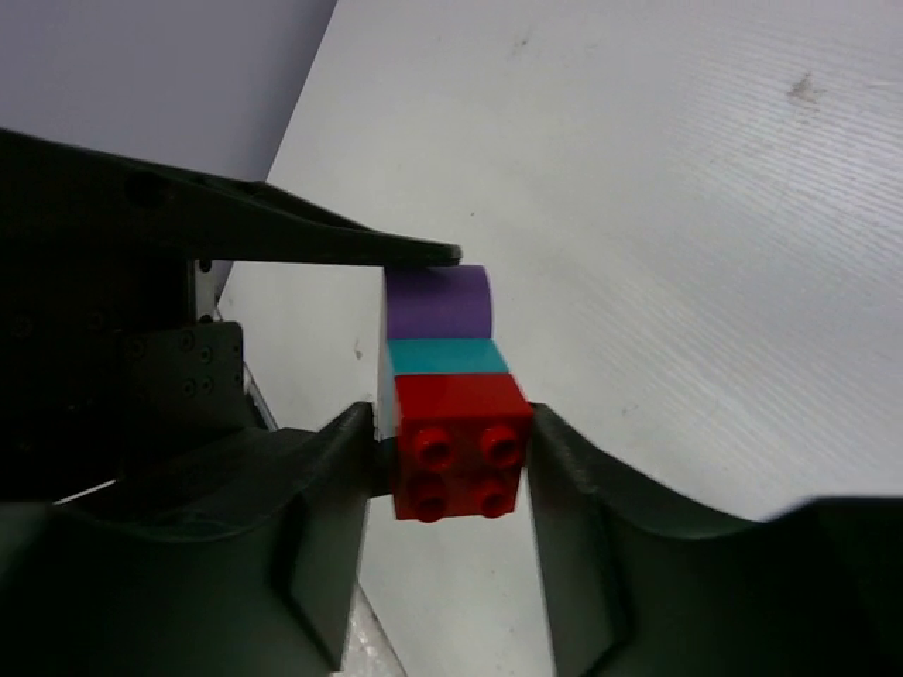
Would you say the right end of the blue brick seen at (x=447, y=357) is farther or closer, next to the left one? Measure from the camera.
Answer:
farther
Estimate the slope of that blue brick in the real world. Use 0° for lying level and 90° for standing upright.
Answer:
55°
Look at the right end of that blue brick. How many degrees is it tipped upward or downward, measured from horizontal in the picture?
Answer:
1° upward
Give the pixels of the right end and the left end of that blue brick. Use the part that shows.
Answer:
(x=507, y=355) and (x=388, y=358)
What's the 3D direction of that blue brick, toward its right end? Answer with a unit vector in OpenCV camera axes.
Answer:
[0.98, -0.01, 0.20]
